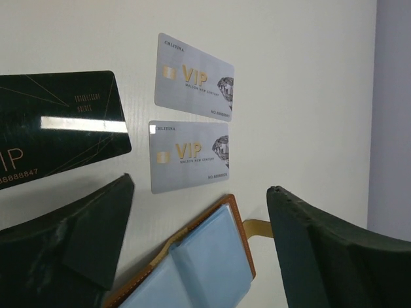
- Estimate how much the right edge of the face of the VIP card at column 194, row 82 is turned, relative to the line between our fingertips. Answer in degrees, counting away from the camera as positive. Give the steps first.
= Normal (right, down, forward): [0.70, 0.02, -0.72]
Line between the fingertips: [1.00, 0.00, -0.03]
Result: 46
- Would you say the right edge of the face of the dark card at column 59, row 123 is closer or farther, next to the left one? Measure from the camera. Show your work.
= Normal (right, down, forward): [0.69, 0.02, -0.72]
Result: Farther.
